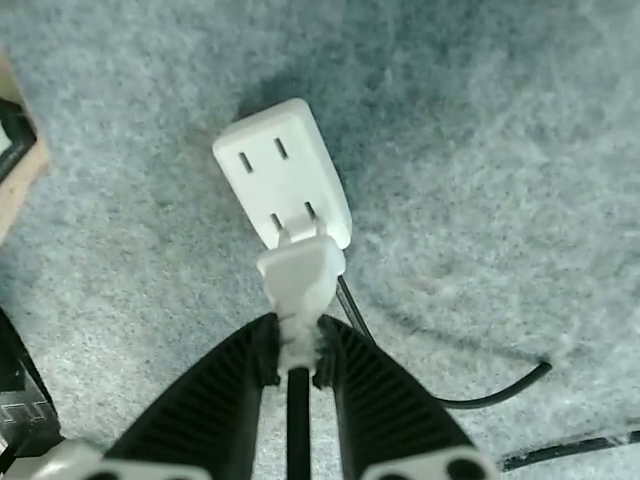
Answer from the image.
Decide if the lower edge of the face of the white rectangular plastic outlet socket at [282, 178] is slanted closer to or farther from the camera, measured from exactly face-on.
farther

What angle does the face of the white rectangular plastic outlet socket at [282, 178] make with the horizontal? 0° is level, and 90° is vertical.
2 degrees

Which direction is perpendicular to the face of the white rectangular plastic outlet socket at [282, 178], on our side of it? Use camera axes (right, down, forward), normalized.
x=-0.05, y=0.48, z=-0.87

